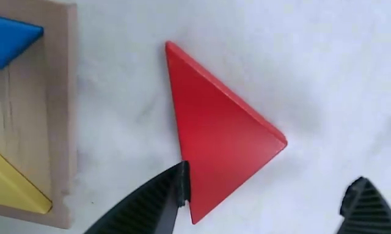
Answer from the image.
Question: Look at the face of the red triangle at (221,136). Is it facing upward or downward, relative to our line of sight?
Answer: Down

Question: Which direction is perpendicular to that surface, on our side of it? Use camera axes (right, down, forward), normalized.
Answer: [-0.16, 0.37, -0.92]

